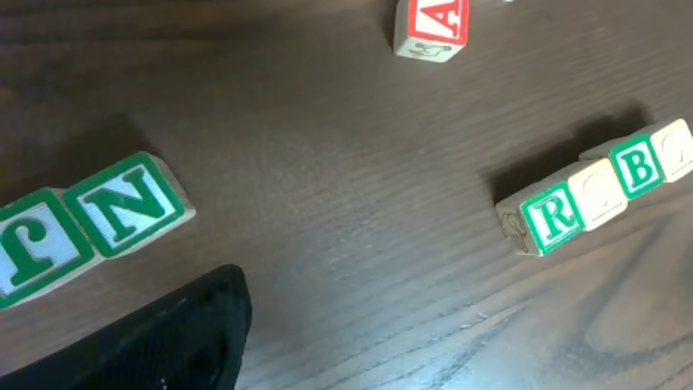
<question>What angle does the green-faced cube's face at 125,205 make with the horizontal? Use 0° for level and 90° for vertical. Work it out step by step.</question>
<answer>Normal (right, down, forward): x=0.13, y=-0.02, z=-0.99
Up: x=0.13, y=-0.02, z=-0.99
Result: 0°</answer>
